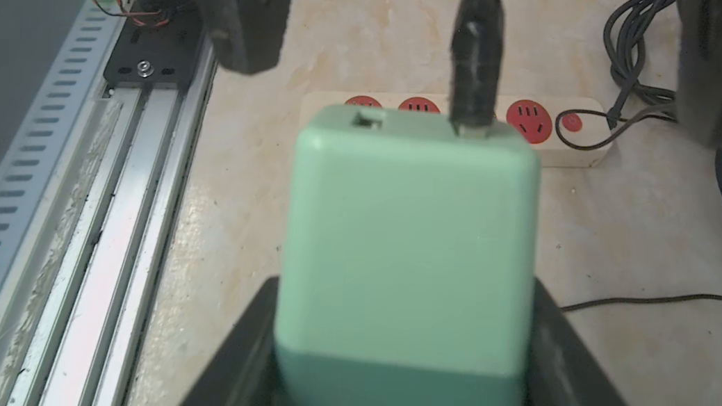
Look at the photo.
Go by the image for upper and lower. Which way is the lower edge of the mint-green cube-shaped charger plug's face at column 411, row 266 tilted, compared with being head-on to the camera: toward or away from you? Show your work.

Normal (right, down, forward): [-0.10, 0.31, -0.95]
Result: Away.

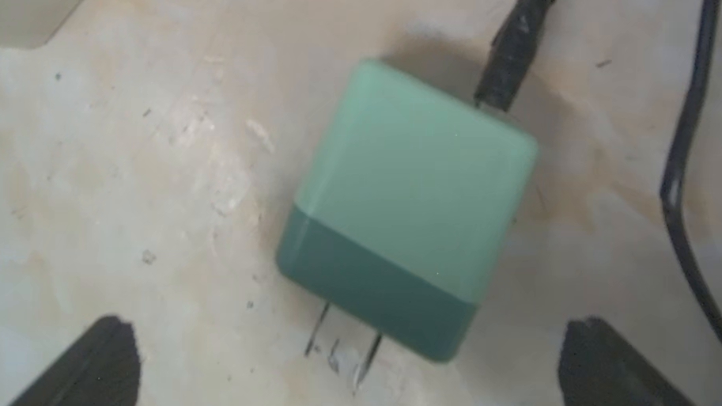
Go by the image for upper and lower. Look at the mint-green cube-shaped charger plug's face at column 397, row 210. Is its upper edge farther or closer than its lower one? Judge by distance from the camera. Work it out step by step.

Normal (right, down, forward): [-0.14, 0.24, -0.96]
Result: Closer.

